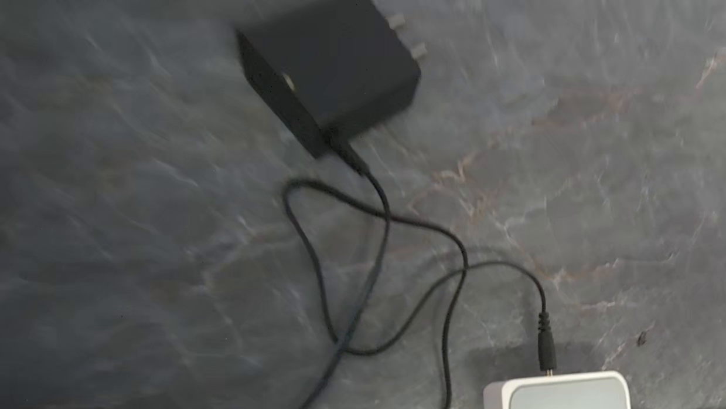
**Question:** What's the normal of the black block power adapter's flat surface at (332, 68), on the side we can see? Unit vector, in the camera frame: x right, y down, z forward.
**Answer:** [0.12, -0.38, -0.92]

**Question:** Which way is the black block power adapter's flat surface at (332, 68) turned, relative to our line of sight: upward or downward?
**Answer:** up

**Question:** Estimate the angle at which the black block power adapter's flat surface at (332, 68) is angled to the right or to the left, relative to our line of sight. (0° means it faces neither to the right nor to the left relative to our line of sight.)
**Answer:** 8° right

